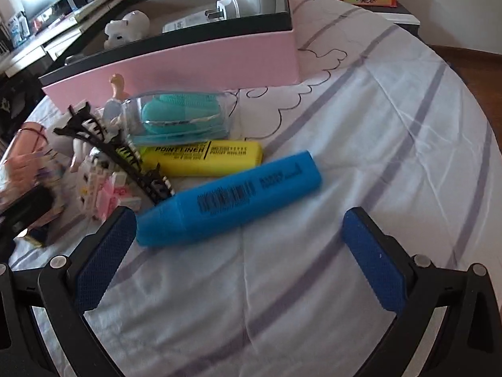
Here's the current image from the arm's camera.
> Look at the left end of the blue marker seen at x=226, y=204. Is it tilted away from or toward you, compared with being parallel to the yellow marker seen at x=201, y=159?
toward
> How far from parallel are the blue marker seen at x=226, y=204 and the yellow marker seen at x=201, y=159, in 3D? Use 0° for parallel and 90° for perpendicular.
24°
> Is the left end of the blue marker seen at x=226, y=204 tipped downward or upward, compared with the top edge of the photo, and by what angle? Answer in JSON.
{"direction": "down", "degrees": 22}
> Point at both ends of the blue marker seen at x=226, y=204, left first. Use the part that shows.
x=135, y=237 and x=316, y=165
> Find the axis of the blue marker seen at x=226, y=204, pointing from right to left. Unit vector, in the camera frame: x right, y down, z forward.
[-0.92, 0.38, -0.05]
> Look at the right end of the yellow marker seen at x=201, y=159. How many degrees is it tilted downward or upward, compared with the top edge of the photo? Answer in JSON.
{"direction": "up", "degrees": 2}
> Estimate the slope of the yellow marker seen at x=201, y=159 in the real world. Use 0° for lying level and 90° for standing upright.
2°
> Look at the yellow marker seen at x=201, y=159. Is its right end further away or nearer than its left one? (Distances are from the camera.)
nearer
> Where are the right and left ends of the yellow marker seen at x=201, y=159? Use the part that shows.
x=262, y=157 and x=141, y=160
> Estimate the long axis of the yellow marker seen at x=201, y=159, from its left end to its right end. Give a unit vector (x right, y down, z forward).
[0.99, -0.02, -0.15]
